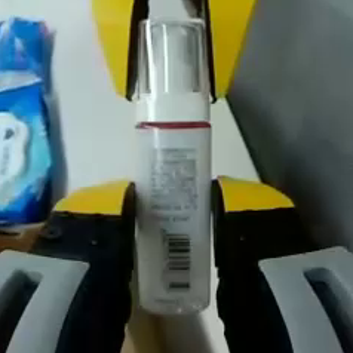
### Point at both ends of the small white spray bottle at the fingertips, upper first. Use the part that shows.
(175, 19) and (174, 314)

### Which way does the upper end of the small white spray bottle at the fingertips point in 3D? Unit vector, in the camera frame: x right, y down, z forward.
[0.00, -1.00, -0.06]

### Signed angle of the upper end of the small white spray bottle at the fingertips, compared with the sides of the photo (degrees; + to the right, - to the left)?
0

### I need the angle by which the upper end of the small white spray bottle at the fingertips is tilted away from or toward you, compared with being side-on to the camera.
2° toward

